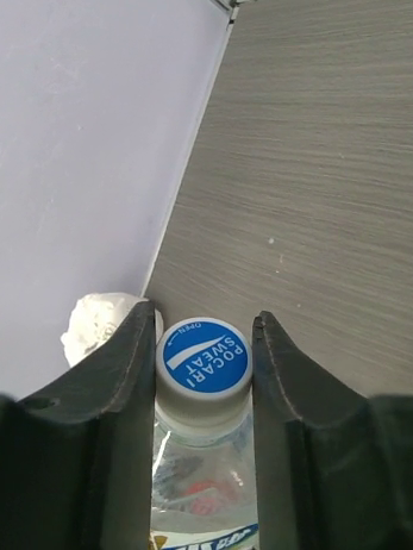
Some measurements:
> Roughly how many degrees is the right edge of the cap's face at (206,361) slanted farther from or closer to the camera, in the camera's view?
farther by 5 degrees
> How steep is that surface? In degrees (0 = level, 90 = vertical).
56 degrees
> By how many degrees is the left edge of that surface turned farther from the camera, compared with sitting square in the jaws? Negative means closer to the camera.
-4
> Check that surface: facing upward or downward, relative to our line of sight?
up
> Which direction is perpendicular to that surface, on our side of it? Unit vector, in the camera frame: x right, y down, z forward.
x=0.07, y=-0.71, z=-0.71
